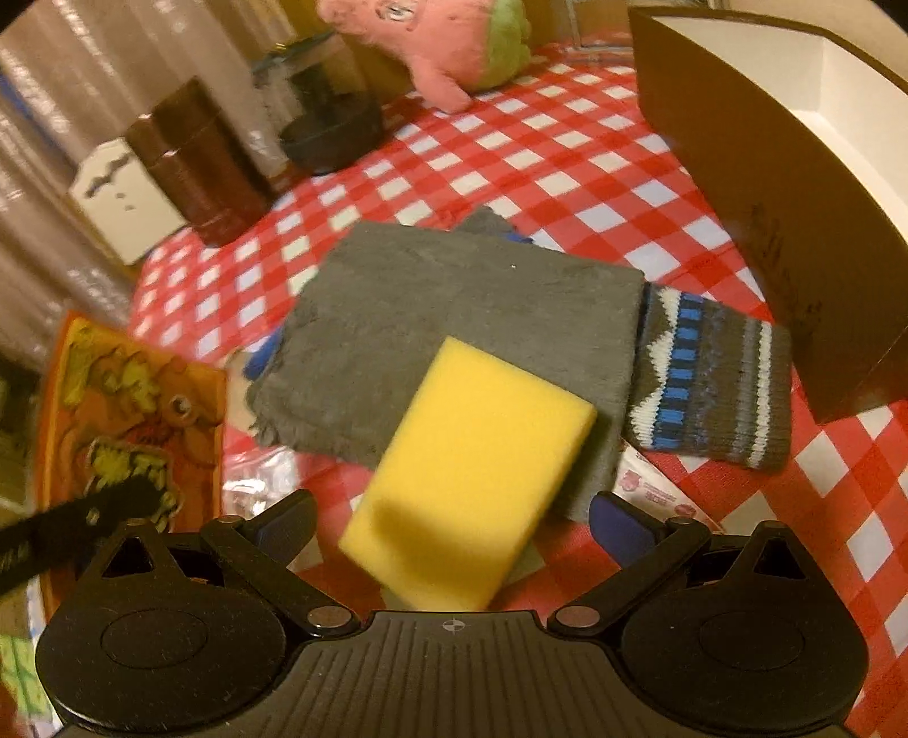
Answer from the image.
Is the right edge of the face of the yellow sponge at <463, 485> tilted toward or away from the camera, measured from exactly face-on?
toward
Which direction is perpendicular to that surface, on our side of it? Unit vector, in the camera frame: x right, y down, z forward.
x=-0.32, y=-0.20, z=-0.93
